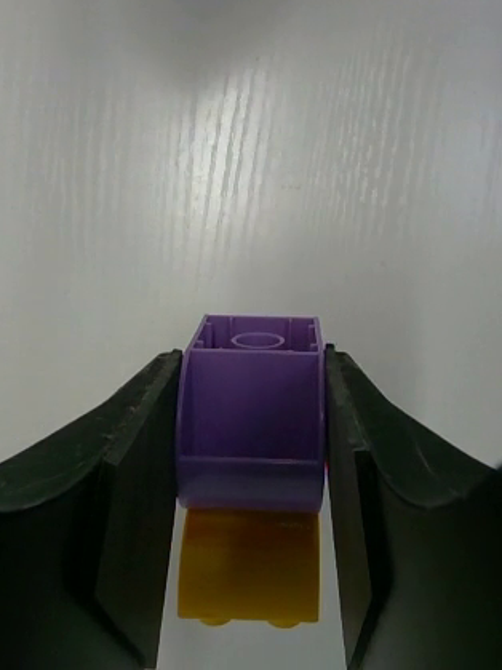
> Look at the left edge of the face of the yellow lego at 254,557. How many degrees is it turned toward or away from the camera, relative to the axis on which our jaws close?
2° toward the camera
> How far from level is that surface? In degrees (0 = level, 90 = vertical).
13°
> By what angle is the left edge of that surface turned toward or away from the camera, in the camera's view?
0°
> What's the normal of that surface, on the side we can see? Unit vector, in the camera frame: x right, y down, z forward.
x=-0.01, y=-0.10, z=-1.00
